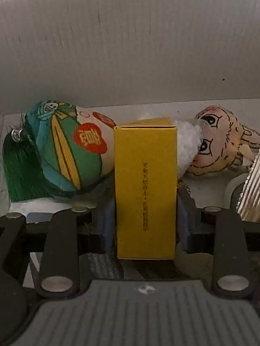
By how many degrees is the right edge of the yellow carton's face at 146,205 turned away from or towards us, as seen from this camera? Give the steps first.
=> Normal (right, down, forward): x=-0.14, y=0.06, z=-0.99
Result: 5 degrees towards us
